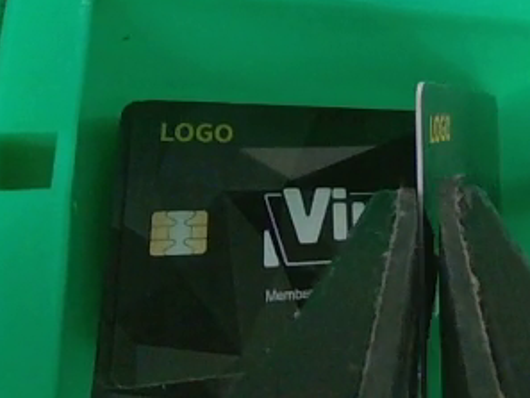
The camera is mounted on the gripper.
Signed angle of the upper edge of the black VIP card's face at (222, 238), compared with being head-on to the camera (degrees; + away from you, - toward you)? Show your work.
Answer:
Normal (right, down, forward): [0.25, -0.10, -0.96]
Result: 3
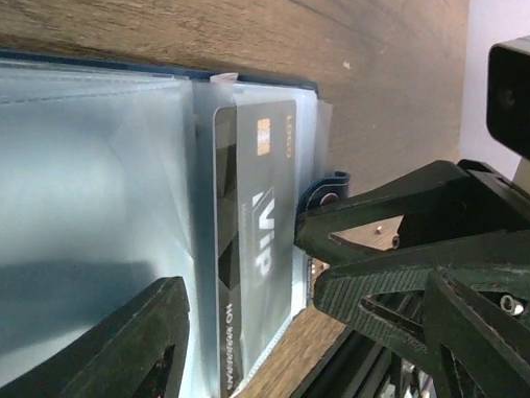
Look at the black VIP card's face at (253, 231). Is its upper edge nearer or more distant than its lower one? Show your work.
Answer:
Normal (right, down, forward): [0.89, 0.13, -0.44]
Result: Nearer
